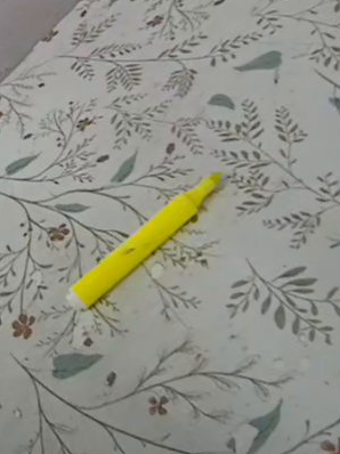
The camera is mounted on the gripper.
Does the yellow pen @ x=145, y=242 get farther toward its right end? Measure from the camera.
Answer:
Yes
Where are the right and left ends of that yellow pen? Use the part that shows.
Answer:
x=222, y=175 and x=72, y=305
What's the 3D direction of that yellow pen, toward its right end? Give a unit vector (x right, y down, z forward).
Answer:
[0.72, -0.64, 0.26]
